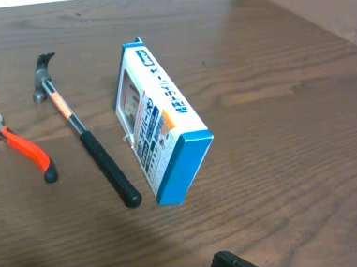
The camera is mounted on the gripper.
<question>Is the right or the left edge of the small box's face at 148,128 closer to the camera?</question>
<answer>Right.</answer>
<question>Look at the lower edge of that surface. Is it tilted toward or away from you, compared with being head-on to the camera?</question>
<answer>Away.</answer>
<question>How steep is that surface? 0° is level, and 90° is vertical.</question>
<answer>89°.</answer>
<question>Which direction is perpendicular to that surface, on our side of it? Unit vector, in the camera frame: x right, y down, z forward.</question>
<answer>(-0.87, 0.12, -0.47)</answer>
